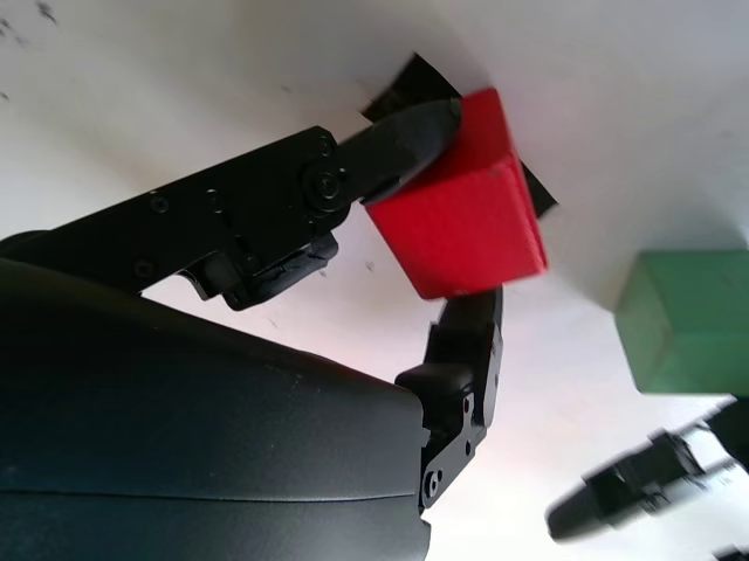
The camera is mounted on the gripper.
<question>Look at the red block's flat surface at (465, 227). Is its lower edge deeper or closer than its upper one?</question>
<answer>deeper</answer>
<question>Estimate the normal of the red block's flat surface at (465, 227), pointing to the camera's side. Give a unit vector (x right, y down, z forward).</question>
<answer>x=-0.12, y=0.71, z=-0.69</answer>
